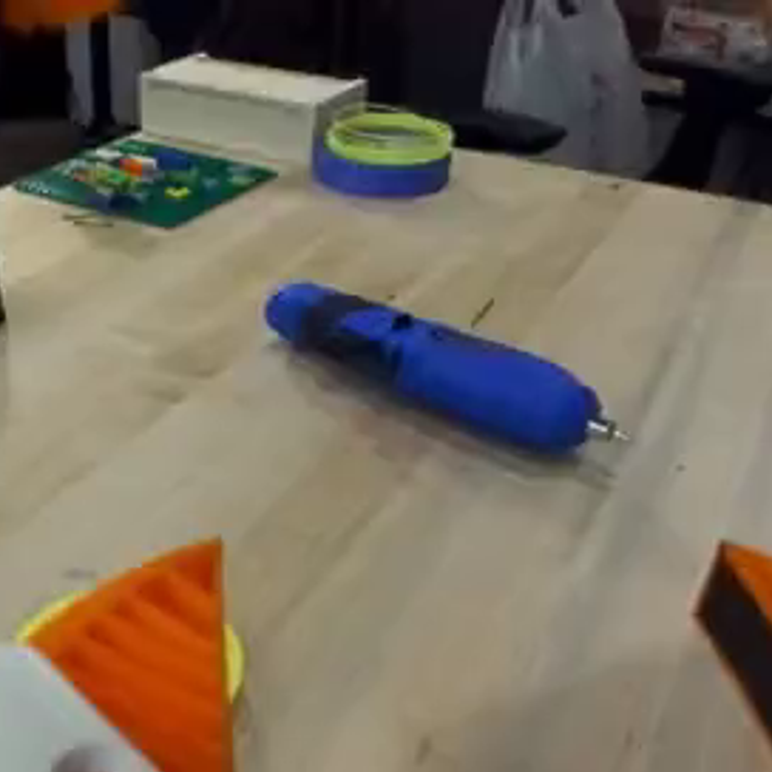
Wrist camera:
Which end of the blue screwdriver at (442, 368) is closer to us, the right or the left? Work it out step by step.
Ends: left (269, 298); right (623, 442)
Axis, right to left (right, down, forward): x=-0.79, y=-0.35, z=0.50
Result: Right.
